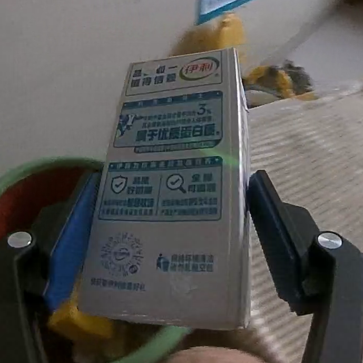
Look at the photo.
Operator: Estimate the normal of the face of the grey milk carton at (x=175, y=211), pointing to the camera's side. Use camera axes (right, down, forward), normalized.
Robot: [-0.24, -0.42, -0.88]
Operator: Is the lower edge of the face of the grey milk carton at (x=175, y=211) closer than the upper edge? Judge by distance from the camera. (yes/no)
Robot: Yes.
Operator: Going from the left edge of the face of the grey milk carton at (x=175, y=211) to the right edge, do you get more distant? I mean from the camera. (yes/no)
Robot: No.
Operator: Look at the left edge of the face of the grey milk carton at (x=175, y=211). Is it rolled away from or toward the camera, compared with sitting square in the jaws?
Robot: Away.
